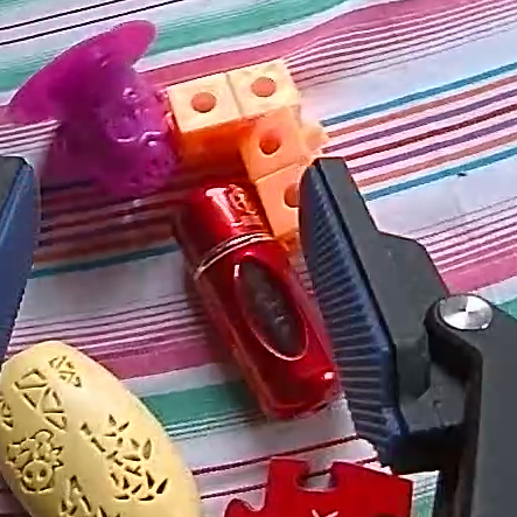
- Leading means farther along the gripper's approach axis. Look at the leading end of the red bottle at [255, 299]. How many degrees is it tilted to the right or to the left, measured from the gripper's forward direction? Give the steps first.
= Ends: upper [205, 185]; lower [306, 412]
Axis, lower to upper (right, down, forward): x=-0.39, y=-0.85, z=0.35
Fingers: x=-0.12, y=-0.60, z=0.79
Result: To the left by 21°
